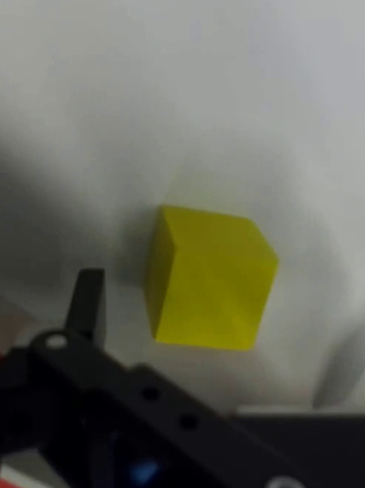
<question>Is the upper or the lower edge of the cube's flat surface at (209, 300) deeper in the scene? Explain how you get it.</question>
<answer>Normal (right, down, forward): (0.16, 0.43, -0.89)
Result: lower</answer>
